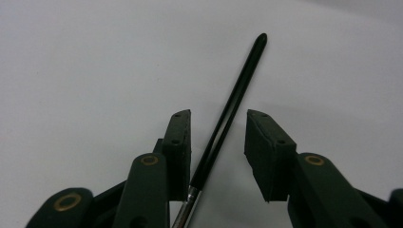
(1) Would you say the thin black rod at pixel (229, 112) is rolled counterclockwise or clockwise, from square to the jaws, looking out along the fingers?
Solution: CW
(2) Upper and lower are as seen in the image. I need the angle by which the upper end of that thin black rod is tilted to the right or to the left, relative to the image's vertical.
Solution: 24° right
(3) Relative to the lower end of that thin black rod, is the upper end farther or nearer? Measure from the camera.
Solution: farther
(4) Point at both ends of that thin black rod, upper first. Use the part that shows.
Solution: (264, 33) and (195, 187)
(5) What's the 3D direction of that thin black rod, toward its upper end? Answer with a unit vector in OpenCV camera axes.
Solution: x=0.42, y=-0.88, z=0.21
